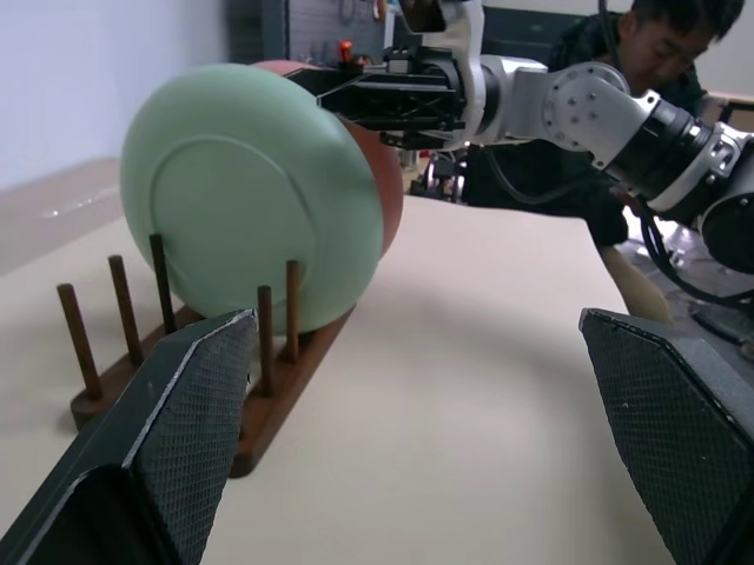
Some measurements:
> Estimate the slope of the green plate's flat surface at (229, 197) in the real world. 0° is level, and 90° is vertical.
90°
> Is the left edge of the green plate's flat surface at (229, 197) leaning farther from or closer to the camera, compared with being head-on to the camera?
farther
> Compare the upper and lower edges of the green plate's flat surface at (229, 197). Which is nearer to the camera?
upper
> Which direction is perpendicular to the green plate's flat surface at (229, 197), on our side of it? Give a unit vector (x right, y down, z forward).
x=-0.23, y=0.45, z=-0.87
